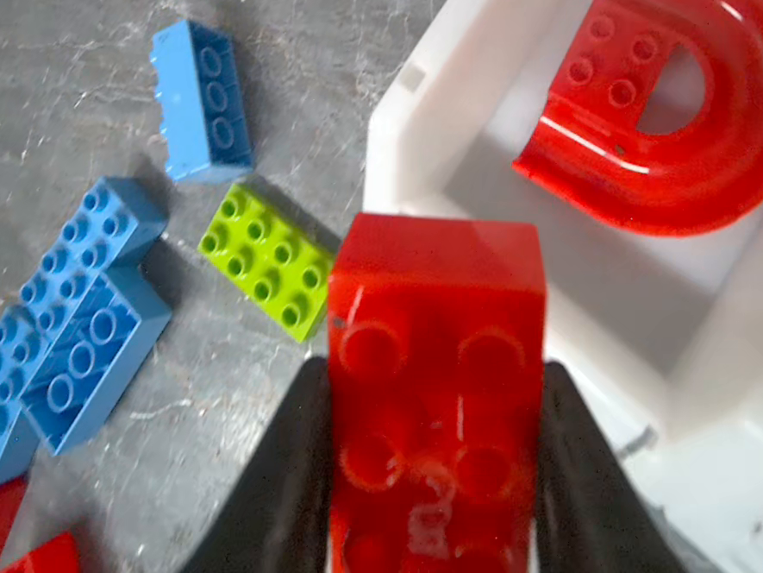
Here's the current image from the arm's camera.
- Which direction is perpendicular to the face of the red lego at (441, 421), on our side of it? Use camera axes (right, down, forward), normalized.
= (-0.13, 0.44, -0.89)
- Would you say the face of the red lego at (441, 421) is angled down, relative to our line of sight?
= yes
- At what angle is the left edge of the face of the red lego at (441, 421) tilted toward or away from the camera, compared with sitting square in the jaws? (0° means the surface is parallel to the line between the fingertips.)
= away by 3°
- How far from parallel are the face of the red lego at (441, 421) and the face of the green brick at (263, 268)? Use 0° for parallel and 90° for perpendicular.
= 24°
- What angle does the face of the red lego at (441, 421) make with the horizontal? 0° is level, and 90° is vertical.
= 24°
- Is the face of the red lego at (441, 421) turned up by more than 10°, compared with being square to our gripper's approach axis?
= yes
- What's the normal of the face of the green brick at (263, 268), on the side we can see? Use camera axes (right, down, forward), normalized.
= (-0.38, 0.11, -0.92)
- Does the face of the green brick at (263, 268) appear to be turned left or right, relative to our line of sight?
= left
